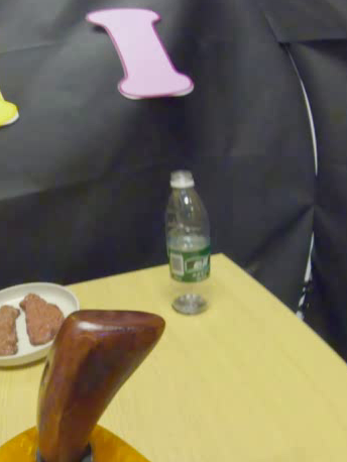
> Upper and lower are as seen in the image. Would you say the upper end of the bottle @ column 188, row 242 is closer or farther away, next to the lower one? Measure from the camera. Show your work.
Ends: upper column 180, row 170; lower column 190, row 314
Axis, lower to upper (right, down, forward): [-0.07, -0.98, -0.20]
Result: closer
